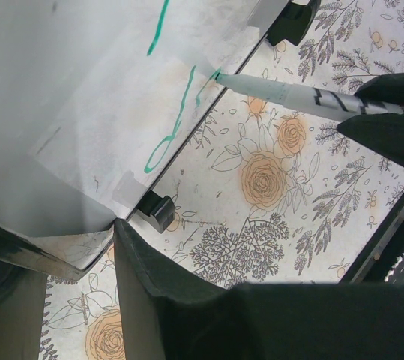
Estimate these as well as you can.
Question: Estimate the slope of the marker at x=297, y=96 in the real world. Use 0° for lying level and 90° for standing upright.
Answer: 48°

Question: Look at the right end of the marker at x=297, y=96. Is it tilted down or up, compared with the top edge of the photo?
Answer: down

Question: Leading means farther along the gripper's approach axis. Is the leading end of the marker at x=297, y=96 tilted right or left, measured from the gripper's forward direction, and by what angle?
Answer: left by 48°

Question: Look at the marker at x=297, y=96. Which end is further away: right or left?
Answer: left

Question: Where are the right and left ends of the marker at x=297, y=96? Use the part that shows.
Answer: x=400, y=118 and x=216, y=78

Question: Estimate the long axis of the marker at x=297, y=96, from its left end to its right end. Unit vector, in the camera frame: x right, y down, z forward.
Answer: (0.88, 0.38, -0.29)

